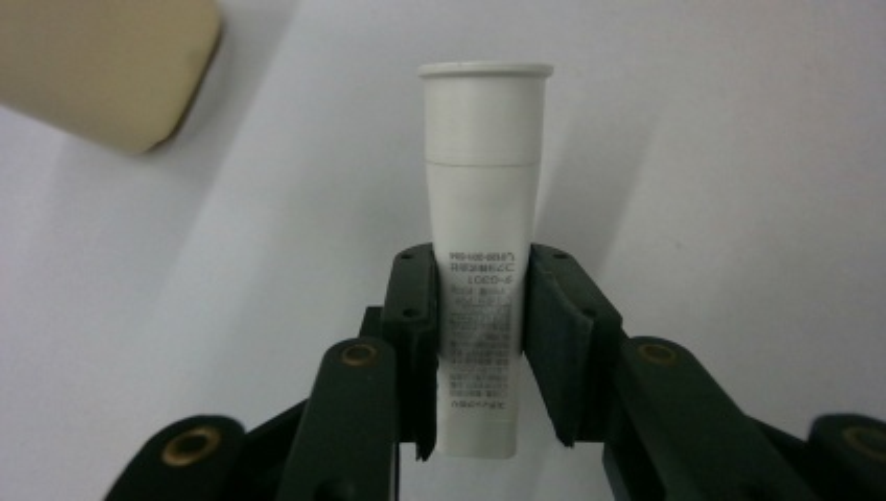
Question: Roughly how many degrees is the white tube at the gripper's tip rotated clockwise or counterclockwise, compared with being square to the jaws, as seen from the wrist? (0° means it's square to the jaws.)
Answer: counterclockwise by 1 degree

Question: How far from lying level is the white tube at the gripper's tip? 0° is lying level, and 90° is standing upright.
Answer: 29 degrees

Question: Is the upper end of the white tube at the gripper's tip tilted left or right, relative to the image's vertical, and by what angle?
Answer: 0 degrees

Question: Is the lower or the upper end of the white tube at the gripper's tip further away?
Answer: lower

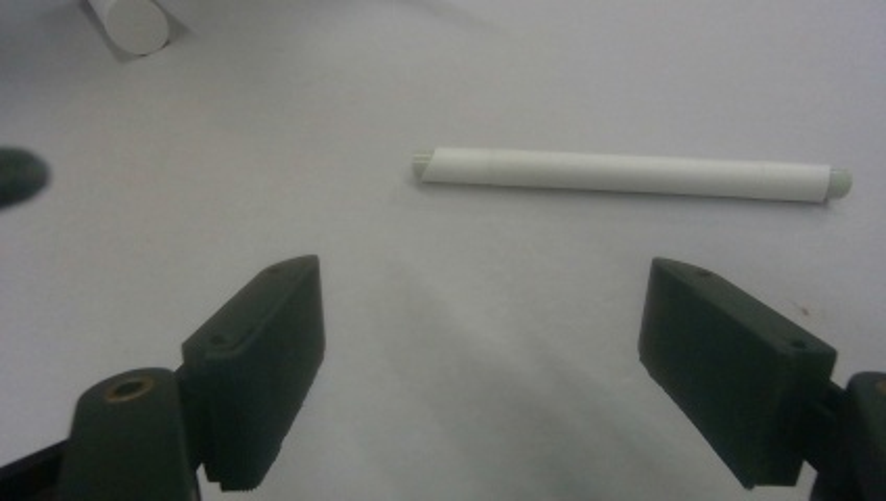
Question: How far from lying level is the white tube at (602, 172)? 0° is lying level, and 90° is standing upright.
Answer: 0 degrees

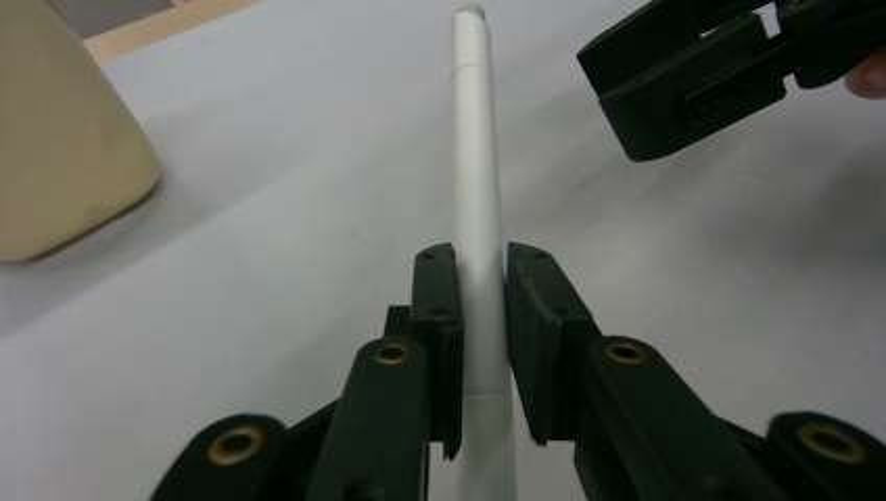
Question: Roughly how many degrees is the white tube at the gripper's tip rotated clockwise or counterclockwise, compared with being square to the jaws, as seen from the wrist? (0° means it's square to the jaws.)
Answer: counterclockwise by 2 degrees

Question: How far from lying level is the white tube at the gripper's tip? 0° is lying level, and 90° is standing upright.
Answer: 14 degrees

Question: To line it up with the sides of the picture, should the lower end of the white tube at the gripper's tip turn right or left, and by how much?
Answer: turn it left by 3 degrees

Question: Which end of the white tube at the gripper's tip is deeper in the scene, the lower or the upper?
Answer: upper

